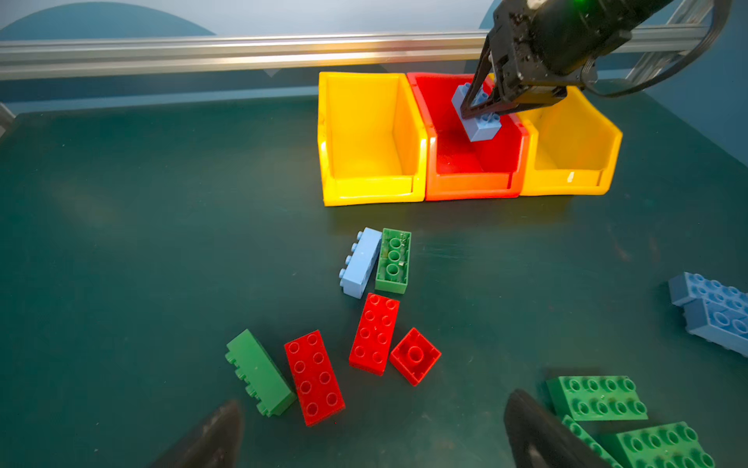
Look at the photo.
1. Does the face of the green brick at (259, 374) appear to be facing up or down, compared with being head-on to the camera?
Up.
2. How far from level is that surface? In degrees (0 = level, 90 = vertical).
1 degree.
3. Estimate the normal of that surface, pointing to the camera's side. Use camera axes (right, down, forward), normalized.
(0.06, -0.59, -0.80)
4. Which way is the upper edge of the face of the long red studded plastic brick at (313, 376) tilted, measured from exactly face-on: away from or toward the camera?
Away from the camera.
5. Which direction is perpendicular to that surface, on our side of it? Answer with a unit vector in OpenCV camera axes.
(0.06, -0.60, -0.80)
